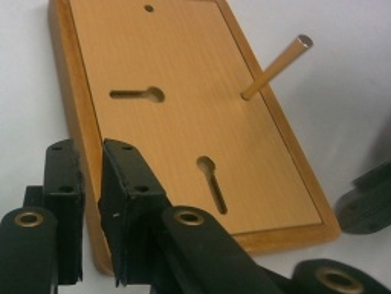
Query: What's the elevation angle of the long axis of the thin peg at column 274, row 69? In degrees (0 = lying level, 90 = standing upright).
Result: 89 degrees
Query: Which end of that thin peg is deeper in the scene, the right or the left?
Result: the left end
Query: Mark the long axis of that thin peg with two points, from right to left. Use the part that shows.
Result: column 309, row 37 and column 243, row 98
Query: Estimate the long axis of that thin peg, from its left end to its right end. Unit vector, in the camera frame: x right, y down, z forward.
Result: (0.51, -0.49, -0.71)
